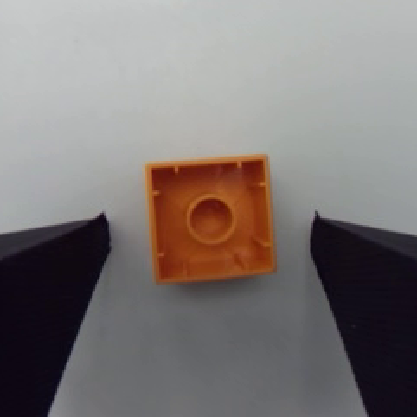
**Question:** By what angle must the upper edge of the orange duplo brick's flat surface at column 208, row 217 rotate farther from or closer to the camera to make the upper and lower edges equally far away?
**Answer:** Turn it farther from the camera by 6 degrees.

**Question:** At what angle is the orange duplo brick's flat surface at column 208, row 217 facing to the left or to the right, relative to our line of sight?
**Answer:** Right by 6 degrees.

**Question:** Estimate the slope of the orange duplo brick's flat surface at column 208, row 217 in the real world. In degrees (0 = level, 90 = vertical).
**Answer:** 2 degrees.

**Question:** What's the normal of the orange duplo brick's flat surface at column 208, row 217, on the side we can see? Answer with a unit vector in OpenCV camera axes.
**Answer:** x=0.11, y=0.08, z=-0.99

